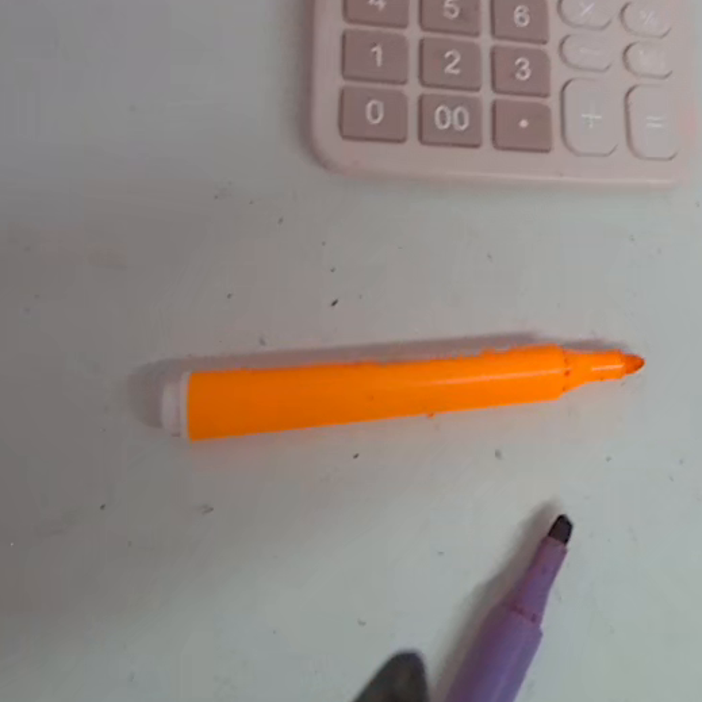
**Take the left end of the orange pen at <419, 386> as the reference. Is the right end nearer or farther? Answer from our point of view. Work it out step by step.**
Ends: right <641, 361>; left <161, 414>
Axis, left to right (right, down, forward): (1.00, -0.06, 0.08)
Result: Farther

